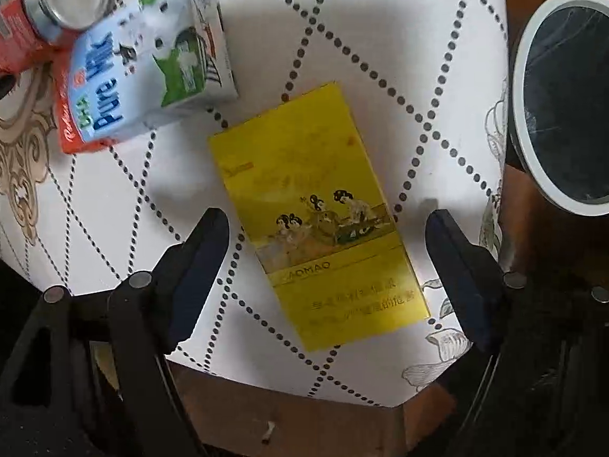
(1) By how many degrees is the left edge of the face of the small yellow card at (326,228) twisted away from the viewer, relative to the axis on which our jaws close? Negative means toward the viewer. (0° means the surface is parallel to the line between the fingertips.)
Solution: 7
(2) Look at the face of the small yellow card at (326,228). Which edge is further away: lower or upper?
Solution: Lower
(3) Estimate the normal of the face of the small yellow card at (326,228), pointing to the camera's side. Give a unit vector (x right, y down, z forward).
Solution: (-0.19, 0.31, -0.93)
